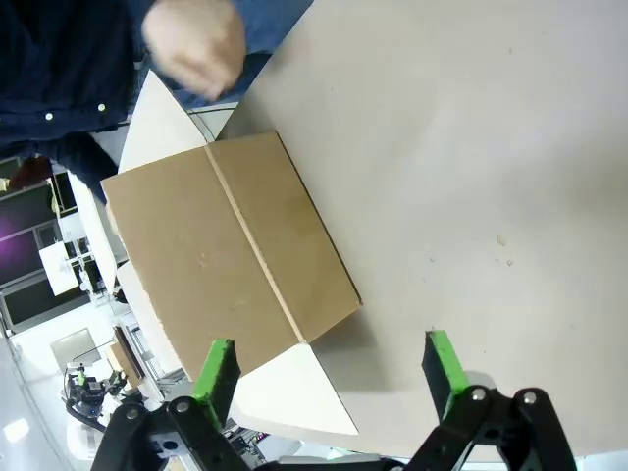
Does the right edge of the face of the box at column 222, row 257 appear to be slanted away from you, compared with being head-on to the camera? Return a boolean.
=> True
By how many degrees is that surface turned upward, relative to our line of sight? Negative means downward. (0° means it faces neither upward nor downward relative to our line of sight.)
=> 9
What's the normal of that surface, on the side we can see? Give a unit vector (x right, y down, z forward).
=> (0.38, -0.22, -0.90)
